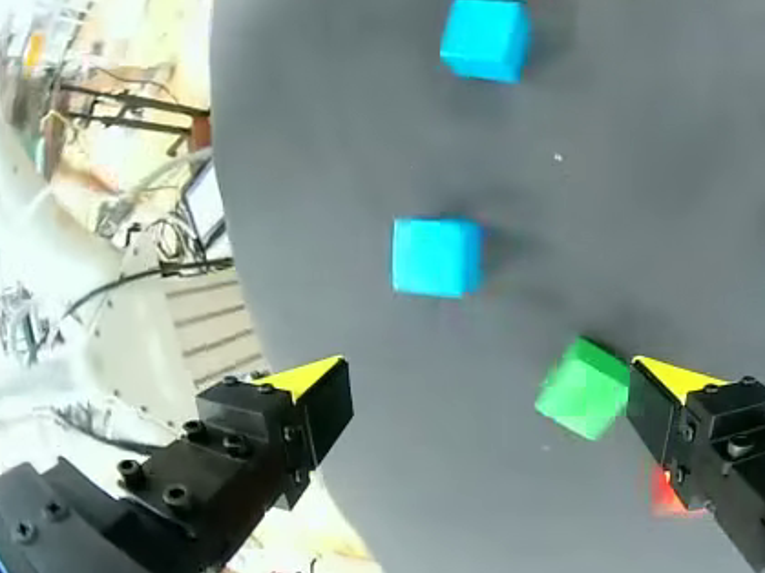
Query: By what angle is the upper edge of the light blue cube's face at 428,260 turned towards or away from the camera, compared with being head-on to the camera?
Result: towards by 6 degrees
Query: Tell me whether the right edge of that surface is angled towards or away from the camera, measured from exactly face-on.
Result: towards
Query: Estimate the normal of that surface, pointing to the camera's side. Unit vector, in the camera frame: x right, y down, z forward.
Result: [-0.48, 0.16, -0.86]
